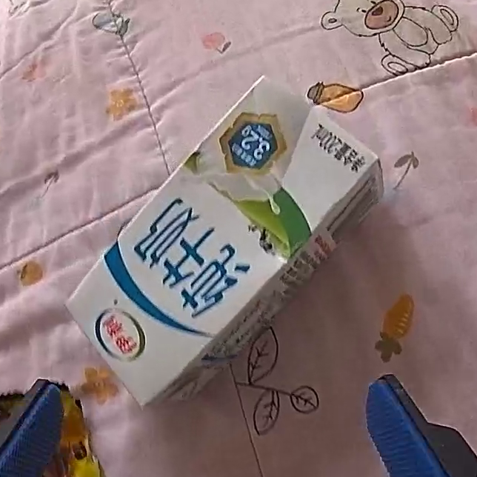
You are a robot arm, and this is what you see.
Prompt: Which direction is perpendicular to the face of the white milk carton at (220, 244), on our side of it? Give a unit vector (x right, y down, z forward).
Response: (-0.32, -0.21, -0.92)

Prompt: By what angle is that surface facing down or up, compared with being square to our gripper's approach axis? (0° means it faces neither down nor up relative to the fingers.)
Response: up by 25°

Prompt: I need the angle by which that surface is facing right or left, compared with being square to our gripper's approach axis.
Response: left by 25°

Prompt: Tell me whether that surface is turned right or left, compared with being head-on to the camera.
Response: left

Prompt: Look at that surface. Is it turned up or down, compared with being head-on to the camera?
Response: up

